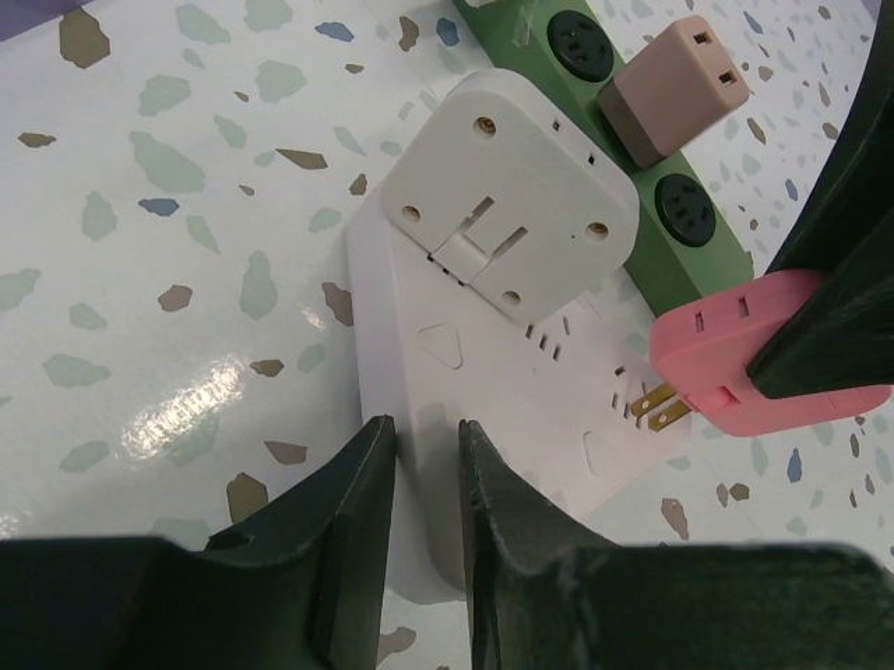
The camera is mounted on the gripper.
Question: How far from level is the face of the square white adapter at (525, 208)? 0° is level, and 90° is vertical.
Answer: 76 degrees.

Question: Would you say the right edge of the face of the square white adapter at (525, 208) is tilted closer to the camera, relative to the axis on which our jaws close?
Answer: Yep.

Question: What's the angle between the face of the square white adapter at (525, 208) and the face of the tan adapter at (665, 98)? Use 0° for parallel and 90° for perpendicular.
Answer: 25 degrees.

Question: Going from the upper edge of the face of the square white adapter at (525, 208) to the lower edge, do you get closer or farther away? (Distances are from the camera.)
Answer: Farther away.

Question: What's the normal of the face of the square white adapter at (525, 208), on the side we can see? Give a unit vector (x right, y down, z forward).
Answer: [-0.31, 0.70, -0.64]

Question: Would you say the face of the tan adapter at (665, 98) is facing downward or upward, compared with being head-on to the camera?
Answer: Downward.

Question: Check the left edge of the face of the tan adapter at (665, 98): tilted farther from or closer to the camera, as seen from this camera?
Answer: Farther from the camera.

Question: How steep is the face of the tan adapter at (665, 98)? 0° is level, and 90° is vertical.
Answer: 86 degrees.

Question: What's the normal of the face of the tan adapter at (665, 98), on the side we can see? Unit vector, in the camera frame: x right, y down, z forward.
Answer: [-0.68, 0.47, -0.56]

